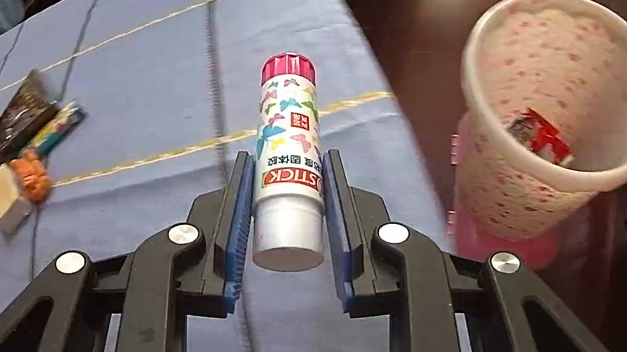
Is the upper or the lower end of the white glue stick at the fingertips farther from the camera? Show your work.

Ends: upper column 291, row 52; lower column 289, row 272
Axis, lower to upper (right, down, forward): (-0.03, -0.86, 0.51)
Result: upper

